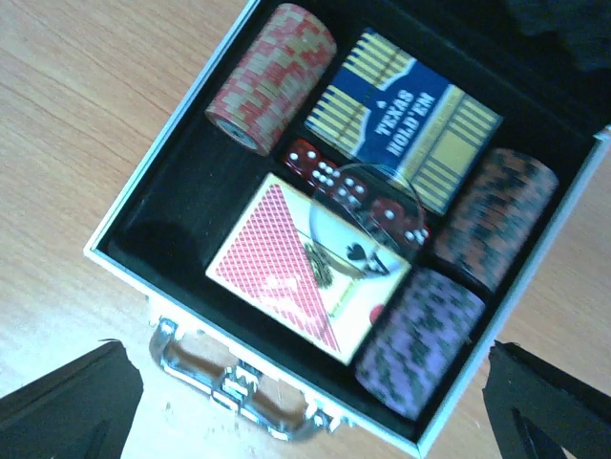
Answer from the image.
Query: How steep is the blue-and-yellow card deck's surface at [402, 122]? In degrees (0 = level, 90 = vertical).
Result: 1 degree
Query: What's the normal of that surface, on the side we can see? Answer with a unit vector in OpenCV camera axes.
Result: x=0.06, y=-0.02, z=-1.00
